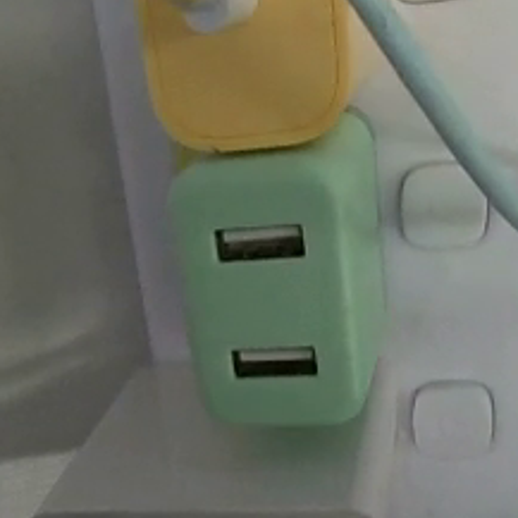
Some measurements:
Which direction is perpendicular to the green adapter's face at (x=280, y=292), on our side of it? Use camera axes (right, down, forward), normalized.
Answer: [-0.15, 0.33, -0.93]
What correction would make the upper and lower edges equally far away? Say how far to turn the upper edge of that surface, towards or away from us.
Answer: turn it away from us by 21°
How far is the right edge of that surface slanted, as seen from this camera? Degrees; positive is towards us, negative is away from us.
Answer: 8
